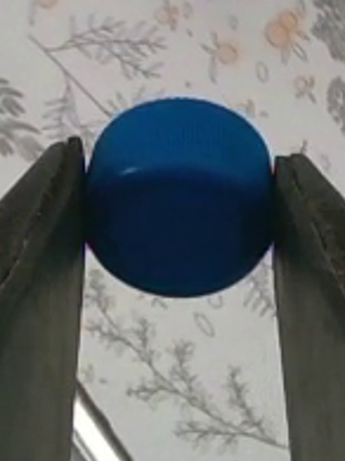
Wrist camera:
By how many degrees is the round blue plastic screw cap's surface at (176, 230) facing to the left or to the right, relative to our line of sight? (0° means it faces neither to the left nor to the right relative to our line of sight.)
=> 3° left.
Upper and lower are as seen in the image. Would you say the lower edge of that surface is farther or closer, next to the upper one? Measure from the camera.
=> Farther.
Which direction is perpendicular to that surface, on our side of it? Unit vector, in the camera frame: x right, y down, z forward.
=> [-0.04, 0.61, -0.79]
